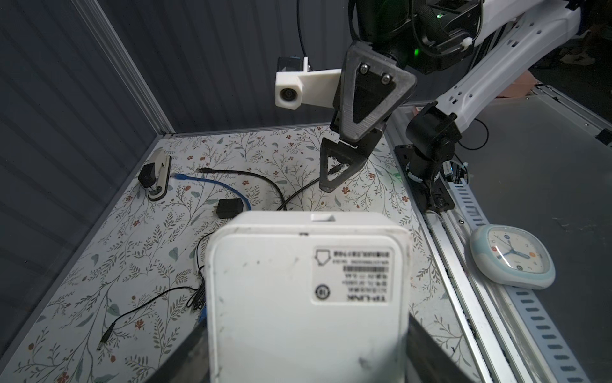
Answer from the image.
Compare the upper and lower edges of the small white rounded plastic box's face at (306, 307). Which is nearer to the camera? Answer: Upper.
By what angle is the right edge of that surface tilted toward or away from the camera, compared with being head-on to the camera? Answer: 0 degrees.
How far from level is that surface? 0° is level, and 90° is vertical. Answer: 47 degrees.
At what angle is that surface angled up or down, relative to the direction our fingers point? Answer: Up by 21 degrees.
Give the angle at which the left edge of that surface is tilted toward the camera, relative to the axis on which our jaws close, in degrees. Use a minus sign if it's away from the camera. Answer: -1
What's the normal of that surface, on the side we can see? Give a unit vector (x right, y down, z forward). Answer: x=0.00, y=0.10, z=-1.00
